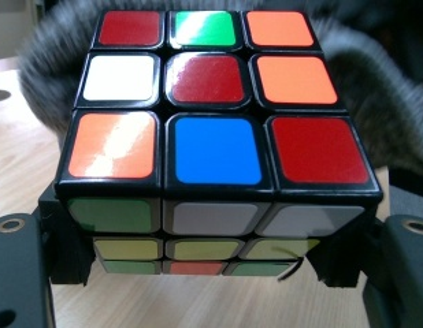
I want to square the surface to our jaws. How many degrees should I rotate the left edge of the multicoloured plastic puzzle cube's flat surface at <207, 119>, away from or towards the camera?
Turn it 1° towards the camera.
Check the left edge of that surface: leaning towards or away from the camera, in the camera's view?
Towards.
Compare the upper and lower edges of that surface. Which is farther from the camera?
Upper.
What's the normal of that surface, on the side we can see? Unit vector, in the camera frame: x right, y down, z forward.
[0.14, -0.48, -0.87]
